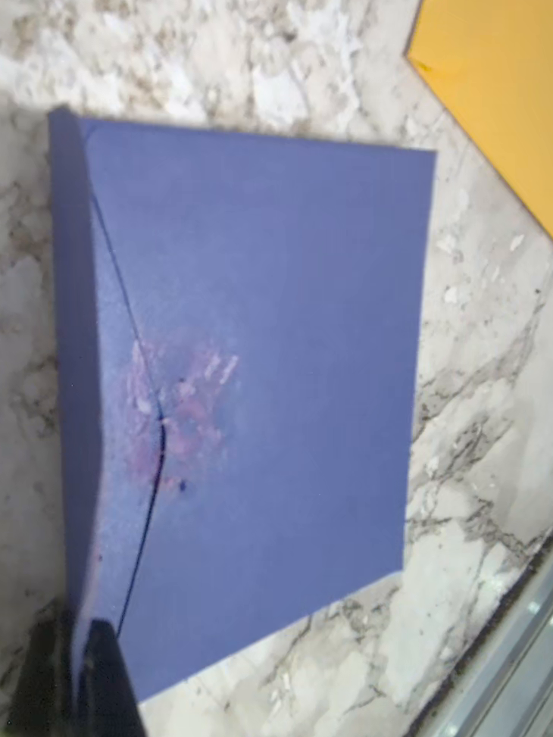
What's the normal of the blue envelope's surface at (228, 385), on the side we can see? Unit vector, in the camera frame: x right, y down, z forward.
[0.79, 0.15, -0.60]
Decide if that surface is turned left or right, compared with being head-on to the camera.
right
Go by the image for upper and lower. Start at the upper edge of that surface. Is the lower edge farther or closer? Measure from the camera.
farther
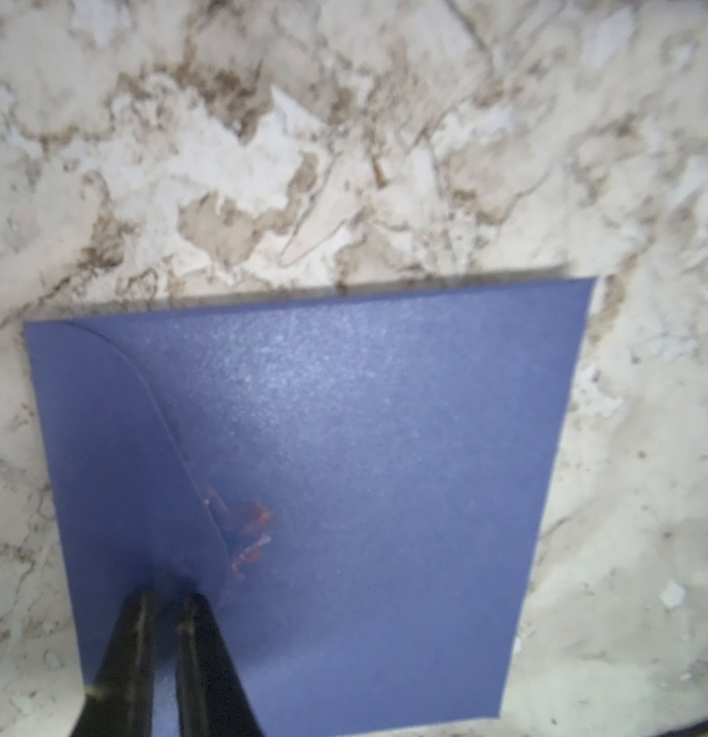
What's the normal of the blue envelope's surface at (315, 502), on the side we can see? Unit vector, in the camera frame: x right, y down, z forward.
[0.47, 0.25, -0.85]
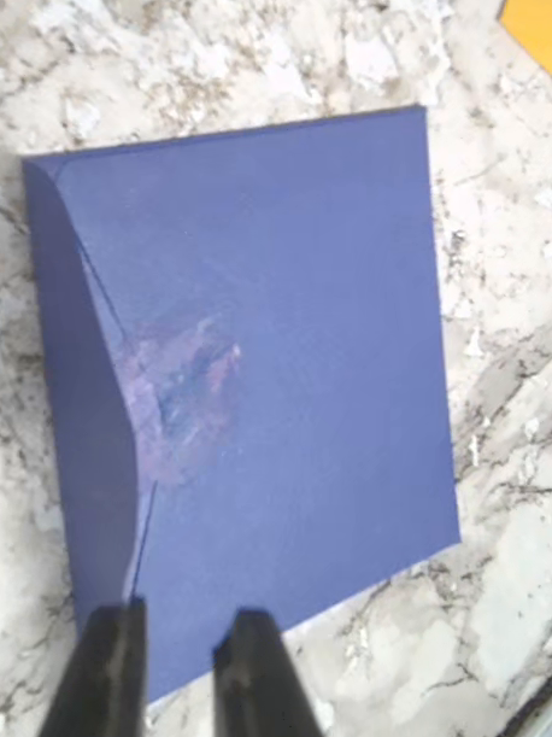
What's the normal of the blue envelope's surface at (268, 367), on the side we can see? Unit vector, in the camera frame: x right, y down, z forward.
[0.61, 0.16, -0.77]
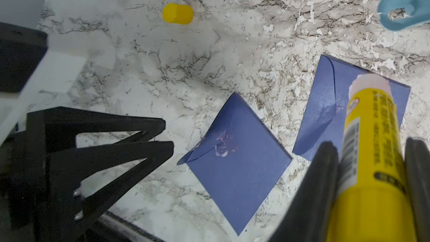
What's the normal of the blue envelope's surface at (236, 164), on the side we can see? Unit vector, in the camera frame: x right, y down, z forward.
[-0.70, 0.14, -0.70]
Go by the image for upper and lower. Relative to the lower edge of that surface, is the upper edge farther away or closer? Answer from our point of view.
closer
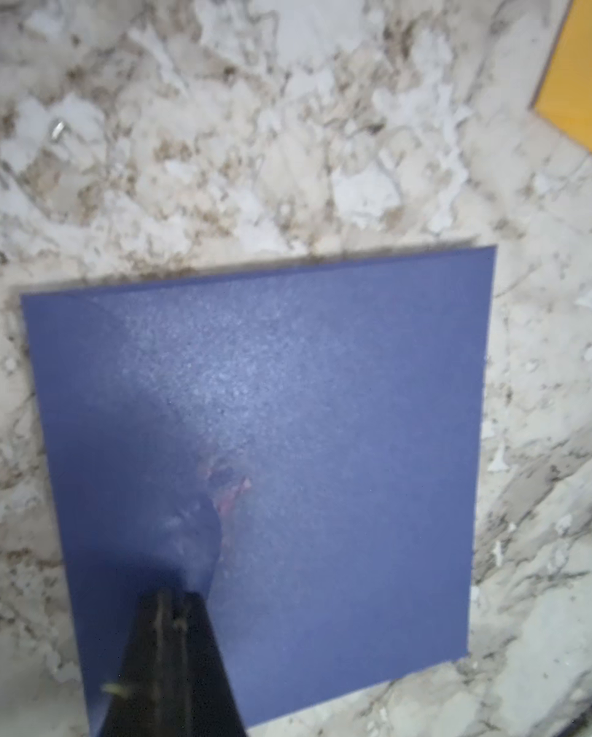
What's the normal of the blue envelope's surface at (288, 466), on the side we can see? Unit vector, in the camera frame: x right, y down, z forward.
[0.50, 0.15, -0.85]
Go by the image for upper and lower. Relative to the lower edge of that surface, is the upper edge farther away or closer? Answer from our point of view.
closer
